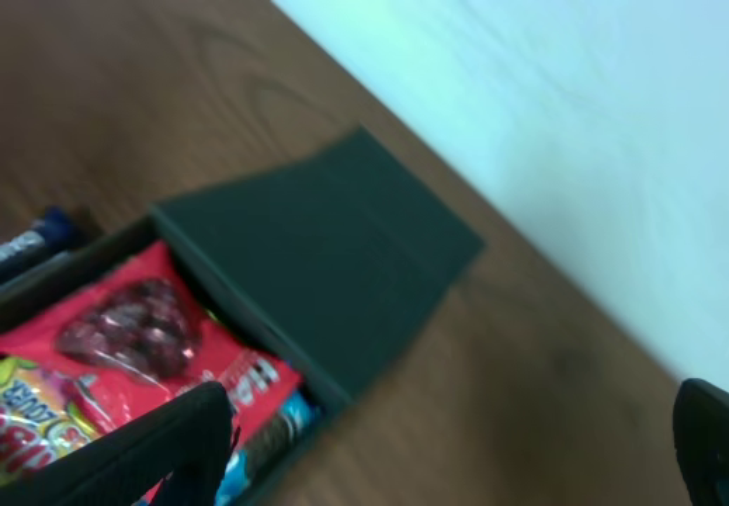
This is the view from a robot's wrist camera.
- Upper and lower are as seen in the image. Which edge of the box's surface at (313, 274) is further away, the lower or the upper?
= upper
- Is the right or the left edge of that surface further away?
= right
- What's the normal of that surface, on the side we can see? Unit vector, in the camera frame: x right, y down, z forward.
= (0.47, -0.64, -0.61)
